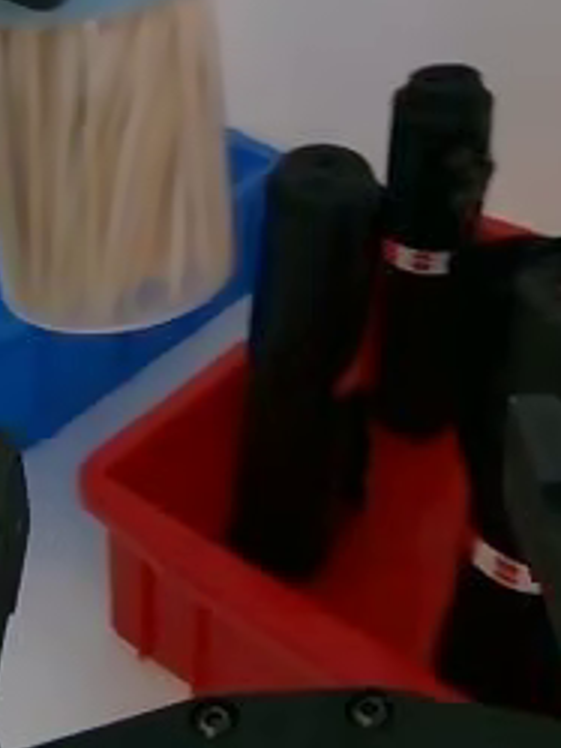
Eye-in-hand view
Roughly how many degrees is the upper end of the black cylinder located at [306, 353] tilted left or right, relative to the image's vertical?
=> right by 5 degrees
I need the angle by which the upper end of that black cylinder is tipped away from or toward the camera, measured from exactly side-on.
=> toward by 40 degrees
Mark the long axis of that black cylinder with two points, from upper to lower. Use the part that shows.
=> [324, 145] and [285, 577]
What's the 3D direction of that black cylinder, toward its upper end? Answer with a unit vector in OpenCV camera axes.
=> [0.07, -0.77, -0.64]
